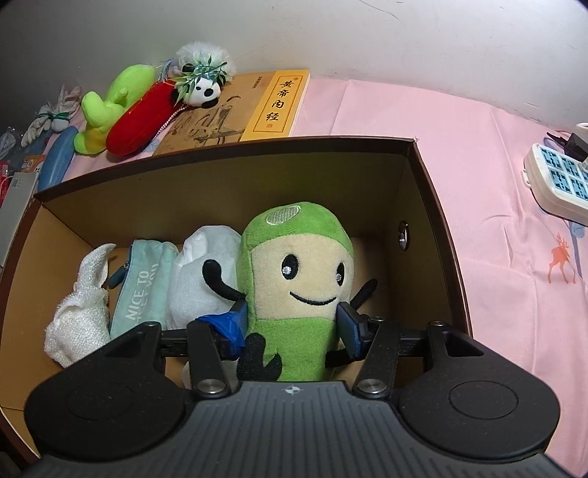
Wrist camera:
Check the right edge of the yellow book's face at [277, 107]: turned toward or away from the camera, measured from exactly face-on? toward
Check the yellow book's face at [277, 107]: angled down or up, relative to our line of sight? up
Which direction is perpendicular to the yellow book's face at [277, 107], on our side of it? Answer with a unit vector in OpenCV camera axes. [-0.11, -0.47, -0.87]
